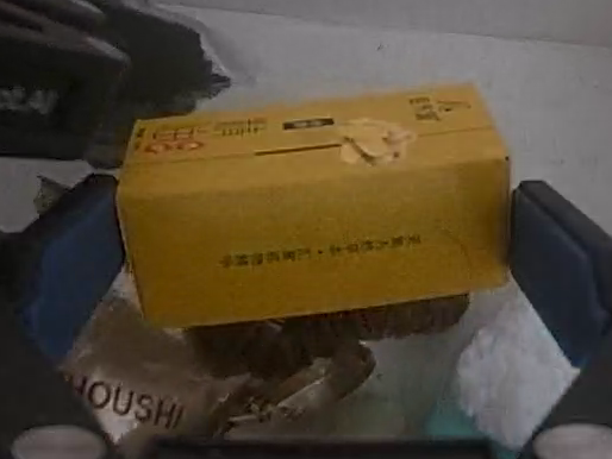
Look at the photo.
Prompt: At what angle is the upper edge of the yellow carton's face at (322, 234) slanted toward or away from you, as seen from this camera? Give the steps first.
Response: Normal (right, down, forward): x=0.09, y=0.49, z=-0.87
Result: 30° toward

